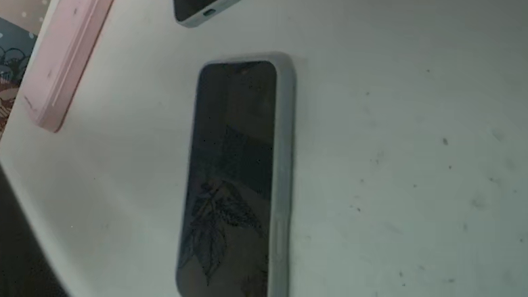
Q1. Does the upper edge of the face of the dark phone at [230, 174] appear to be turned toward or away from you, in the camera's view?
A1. away

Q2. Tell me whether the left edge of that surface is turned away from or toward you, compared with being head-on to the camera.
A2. away

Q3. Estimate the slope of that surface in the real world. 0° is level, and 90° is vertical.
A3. 1 degree

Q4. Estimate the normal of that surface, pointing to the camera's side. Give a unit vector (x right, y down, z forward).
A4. (-0.69, -0.26, -0.68)

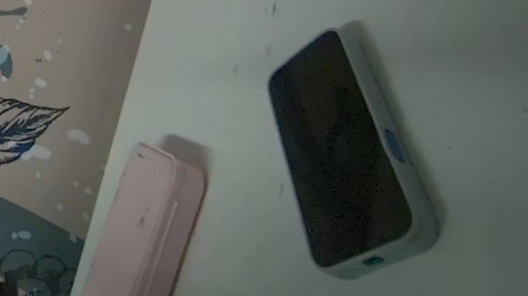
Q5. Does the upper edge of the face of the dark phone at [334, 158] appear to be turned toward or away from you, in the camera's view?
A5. away

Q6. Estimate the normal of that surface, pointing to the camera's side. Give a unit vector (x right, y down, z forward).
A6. (-0.79, -0.32, -0.52)

